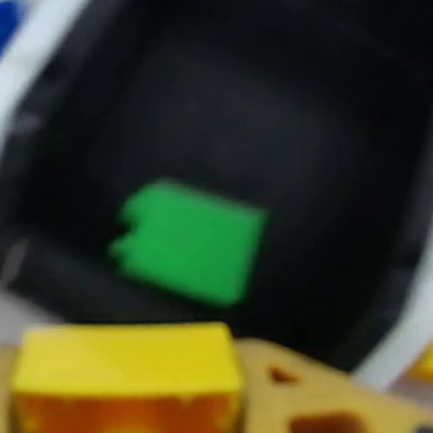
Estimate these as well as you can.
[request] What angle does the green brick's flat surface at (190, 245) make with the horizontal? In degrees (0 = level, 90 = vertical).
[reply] 2°
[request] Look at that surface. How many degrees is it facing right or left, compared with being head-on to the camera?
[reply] right by 9°
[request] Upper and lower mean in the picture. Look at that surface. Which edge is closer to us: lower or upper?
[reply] lower
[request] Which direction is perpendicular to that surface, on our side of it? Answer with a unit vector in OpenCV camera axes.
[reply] [0.19, -0.20, -0.96]
